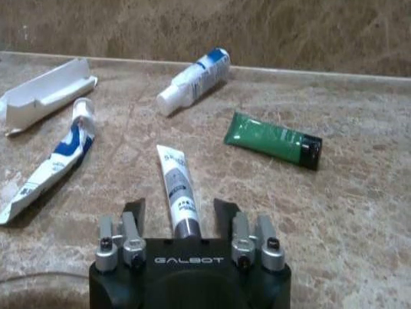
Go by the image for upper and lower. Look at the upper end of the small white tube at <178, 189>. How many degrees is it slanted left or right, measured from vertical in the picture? left by 13 deg
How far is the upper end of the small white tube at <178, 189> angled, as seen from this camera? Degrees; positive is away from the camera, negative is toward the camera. 53
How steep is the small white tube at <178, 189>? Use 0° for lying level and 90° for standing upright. 61 deg
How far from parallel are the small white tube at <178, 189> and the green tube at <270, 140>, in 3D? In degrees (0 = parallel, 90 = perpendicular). 42 deg
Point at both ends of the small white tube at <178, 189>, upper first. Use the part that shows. <167, 140> and <190, 241>
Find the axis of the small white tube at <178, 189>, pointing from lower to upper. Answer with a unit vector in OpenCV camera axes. (-0.27, -0.51, 0.82)
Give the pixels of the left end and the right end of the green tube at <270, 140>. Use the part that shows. <226, 126> and <320, 156>
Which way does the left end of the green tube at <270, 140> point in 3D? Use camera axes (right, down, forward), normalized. (-0.84, -0.26, 0.47)
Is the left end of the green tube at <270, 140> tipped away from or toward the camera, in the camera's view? away from the camera
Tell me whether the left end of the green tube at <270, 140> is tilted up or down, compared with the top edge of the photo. up
